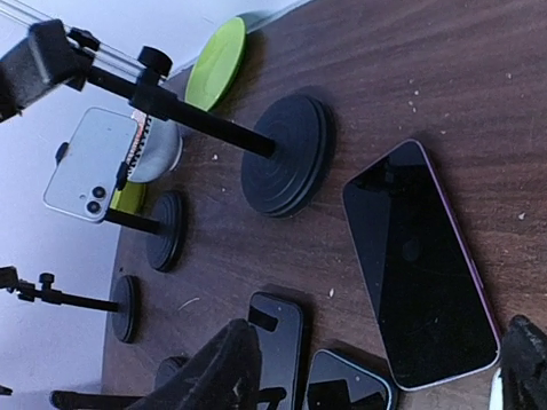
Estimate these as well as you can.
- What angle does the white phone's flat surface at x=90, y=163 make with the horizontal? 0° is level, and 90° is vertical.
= 71°.
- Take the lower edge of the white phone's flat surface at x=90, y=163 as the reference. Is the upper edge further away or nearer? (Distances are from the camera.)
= Further away.
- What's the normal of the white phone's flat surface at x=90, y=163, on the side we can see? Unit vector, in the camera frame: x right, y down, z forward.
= (0.30, -0.54, -0.79)
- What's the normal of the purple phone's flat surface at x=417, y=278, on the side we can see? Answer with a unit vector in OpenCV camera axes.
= (-0.78, -0.20, -0.59)
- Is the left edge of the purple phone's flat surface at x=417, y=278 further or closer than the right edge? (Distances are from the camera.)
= Further.
